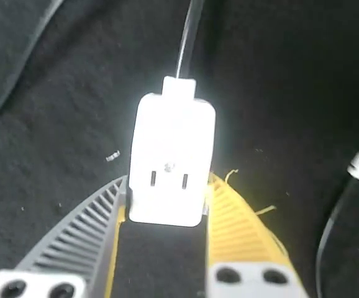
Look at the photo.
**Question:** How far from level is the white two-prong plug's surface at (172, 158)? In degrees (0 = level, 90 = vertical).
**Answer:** 13°

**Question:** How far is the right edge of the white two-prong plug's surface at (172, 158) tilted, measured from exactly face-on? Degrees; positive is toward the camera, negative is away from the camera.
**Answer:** -3

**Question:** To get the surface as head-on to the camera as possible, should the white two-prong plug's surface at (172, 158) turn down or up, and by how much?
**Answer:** Turn it 14° up

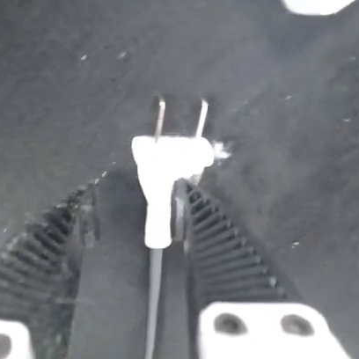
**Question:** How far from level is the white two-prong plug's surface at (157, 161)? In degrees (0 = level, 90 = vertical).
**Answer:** 4°

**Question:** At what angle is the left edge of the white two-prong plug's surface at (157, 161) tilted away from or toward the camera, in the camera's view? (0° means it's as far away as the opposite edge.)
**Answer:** 5° toward

